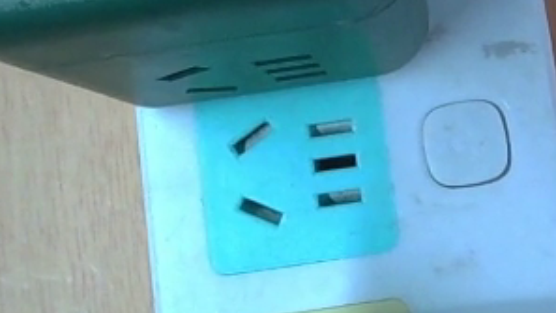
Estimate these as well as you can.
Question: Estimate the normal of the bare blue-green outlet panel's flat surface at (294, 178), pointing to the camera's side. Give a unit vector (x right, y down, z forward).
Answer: x=-0.21, y=-0.06, z=-0.98

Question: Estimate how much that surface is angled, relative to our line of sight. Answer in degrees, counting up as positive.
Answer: 2

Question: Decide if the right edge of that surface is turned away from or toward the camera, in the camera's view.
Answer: toward

